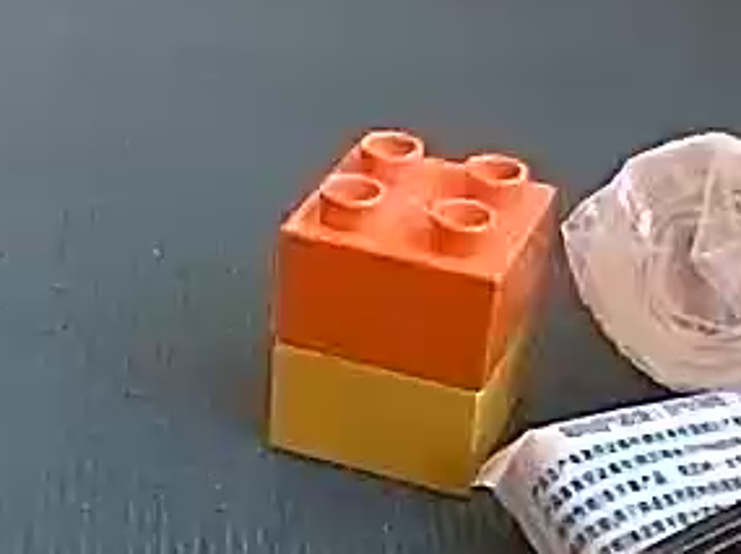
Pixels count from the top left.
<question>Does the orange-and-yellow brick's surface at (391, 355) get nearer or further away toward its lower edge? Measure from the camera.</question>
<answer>further away</answer>
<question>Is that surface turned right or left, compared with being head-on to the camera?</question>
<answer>left</answer>
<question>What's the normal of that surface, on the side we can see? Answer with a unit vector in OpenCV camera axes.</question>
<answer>(-0.33, 0.45, -0.83)</answer>
